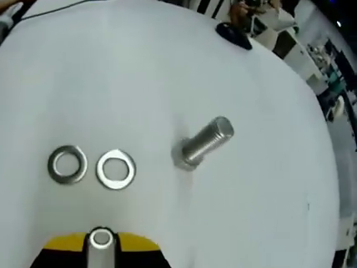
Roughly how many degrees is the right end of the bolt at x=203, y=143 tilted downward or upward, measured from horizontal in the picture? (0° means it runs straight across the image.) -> 37 degrees up
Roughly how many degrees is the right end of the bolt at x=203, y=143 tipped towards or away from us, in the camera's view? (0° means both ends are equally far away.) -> 49 degrees towards
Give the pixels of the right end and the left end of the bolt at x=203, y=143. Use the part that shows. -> x=230, y=122 and x=175, y=163
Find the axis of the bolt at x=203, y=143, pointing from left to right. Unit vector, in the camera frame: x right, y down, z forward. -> x=0.45, y=-0.45, z=-0.77
